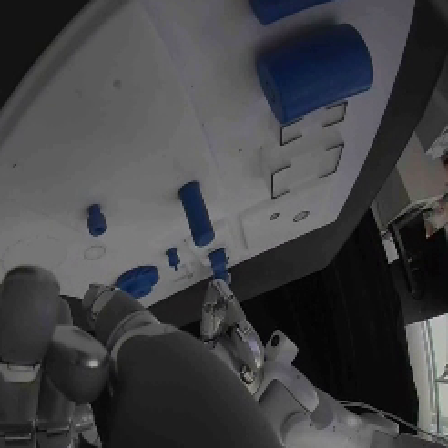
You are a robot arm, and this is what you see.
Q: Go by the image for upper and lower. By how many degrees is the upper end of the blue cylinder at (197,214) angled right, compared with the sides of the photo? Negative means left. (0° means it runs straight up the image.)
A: -18
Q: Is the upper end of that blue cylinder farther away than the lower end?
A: Yes
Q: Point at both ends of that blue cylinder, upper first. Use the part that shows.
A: (186,183) and (206,244)
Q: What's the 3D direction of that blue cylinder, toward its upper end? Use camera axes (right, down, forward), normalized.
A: [-0.35, -0.88, 0.32]
